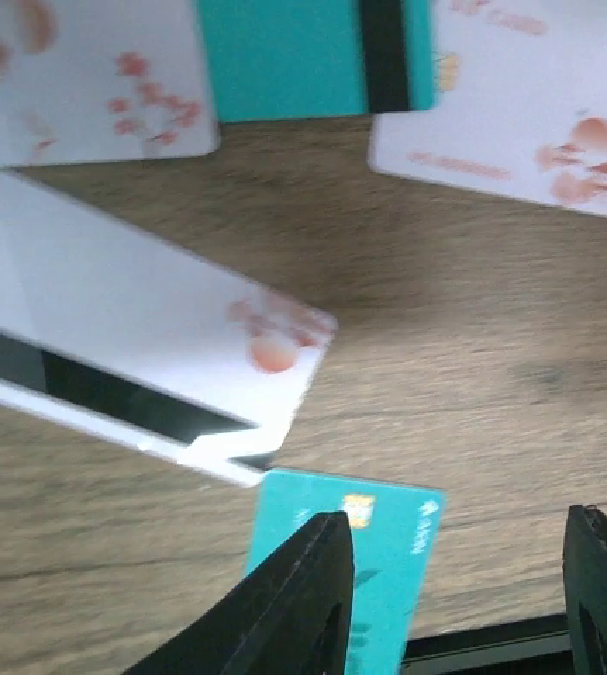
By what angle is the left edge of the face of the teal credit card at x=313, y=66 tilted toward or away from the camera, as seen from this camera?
away from the camera by 2 degrees

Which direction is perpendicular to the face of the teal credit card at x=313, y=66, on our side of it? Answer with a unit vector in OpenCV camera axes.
(-0.06, 0.27, -0.96)

